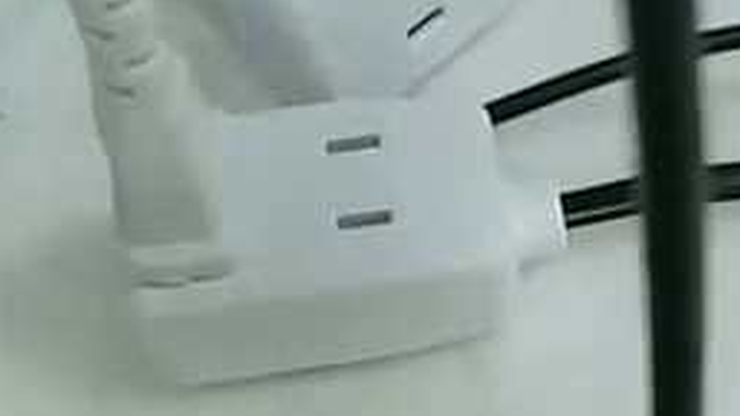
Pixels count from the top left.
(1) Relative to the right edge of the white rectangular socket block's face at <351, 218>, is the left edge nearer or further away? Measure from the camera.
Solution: Further away.
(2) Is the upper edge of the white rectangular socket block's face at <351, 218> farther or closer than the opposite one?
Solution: Farther.
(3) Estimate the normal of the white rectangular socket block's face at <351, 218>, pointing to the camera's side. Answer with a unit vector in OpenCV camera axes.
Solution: [-0.18, -0.54, -0.82]
